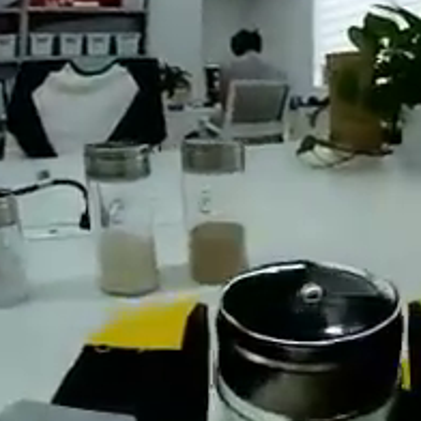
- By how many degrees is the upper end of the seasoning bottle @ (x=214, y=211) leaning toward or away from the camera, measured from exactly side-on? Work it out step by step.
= Ends: upper (x=210, y=137); lower (x=220, y=284)
Axis, lower to upper (right, down, forward): (-0.06, -0.96, -0.26)
Result: toward by 16°
